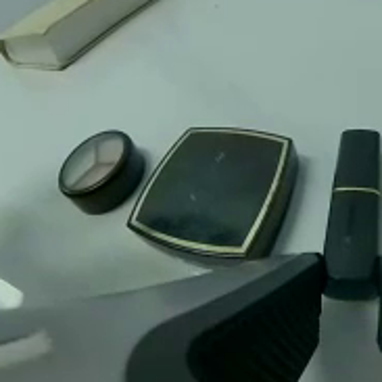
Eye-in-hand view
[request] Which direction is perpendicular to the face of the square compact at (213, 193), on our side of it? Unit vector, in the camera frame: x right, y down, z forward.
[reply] [-0.42, -0.55, -0.72]
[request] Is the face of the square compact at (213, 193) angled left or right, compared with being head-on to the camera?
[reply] left
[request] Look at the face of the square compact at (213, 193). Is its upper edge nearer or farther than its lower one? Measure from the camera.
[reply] farther
